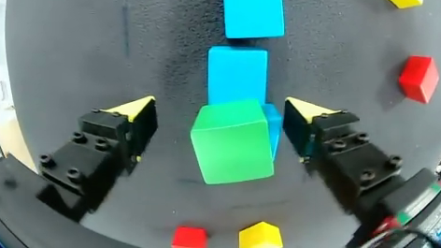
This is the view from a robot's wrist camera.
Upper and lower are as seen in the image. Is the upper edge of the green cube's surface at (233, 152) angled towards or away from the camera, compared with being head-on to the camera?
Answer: Towards
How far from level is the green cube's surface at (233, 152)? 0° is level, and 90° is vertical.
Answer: 2°
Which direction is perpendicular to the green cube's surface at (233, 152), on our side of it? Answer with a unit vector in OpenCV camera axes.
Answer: x=-0.03, y=0.40, z=-0.92
